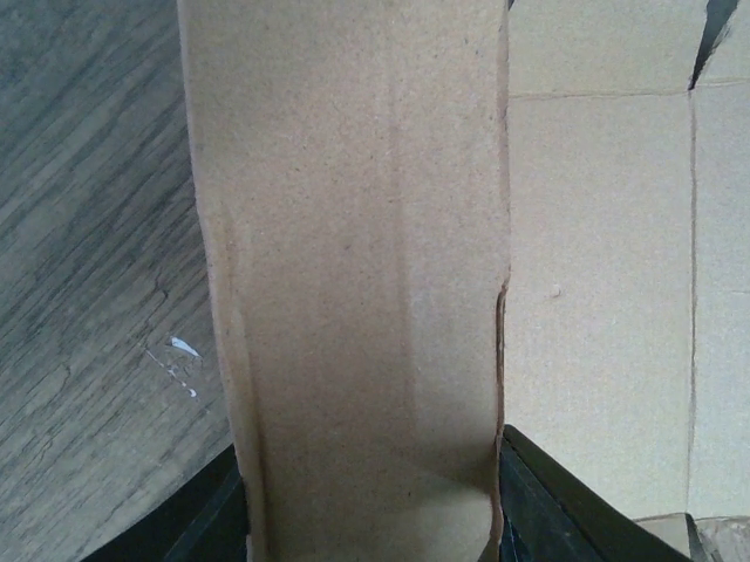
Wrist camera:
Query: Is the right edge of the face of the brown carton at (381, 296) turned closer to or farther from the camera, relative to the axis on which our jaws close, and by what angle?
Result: farther by 6 degrees
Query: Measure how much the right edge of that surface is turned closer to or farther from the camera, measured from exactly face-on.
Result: farther by 6 degrees
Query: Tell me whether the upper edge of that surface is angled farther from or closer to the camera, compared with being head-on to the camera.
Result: closer
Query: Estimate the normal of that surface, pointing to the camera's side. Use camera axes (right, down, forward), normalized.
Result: (0.09, 0.16, -0.98)
